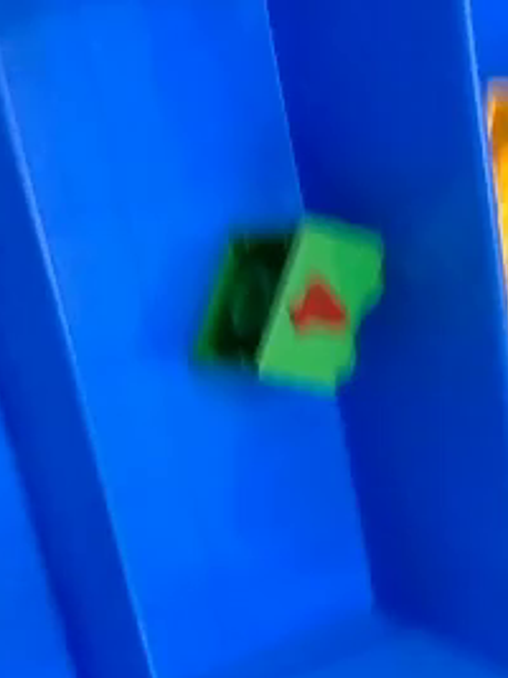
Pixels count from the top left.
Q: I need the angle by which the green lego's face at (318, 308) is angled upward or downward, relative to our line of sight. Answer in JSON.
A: {"direction": "down", "degrees": 2}
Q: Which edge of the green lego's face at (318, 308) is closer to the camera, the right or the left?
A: left
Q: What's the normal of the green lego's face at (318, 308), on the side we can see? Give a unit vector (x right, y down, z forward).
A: x=0.50, y=0.05, z=-0.87
